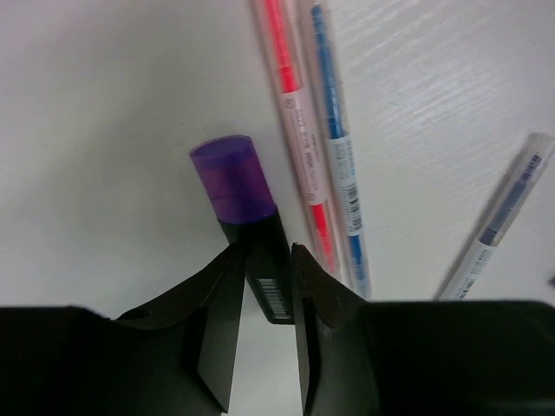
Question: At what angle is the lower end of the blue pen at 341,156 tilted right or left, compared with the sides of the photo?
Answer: 9° right

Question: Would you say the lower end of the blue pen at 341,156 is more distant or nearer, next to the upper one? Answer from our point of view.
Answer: More distant

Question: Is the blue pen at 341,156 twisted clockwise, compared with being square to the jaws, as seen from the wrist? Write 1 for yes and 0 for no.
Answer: 0

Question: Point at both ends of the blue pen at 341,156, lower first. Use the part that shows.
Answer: 363,298 and 315,1

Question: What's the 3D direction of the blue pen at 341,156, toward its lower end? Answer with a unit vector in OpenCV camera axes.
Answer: (0.24, 0.82, 0.52)

